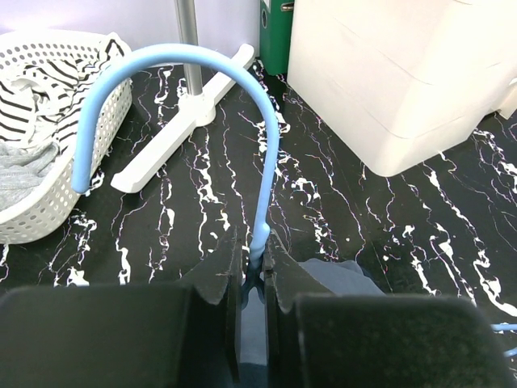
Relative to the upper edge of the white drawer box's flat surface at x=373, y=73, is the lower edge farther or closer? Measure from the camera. farther
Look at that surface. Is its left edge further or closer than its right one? further
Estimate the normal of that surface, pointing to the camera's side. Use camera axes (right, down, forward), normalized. [-0.88, 0.38, -0.29]
